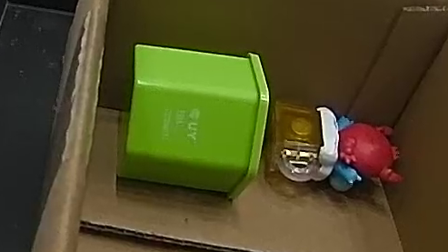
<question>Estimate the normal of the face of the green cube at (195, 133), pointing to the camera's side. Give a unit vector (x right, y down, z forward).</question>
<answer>x=0.18, y=0.15, z=-0.97</answer>
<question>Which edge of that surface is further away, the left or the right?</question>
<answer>Right.</answer>
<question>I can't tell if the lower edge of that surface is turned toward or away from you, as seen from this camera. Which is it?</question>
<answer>Away.</answer>
